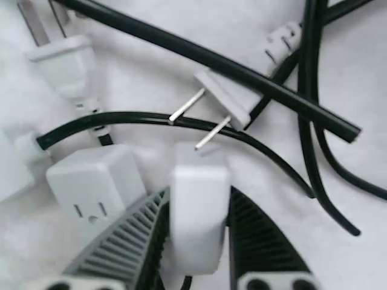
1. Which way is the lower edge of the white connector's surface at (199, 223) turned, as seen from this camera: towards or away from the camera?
Away
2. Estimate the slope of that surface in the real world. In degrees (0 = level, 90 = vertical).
3°
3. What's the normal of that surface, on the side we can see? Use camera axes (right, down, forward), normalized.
x=-0.03, y=0.40, z=-0.92
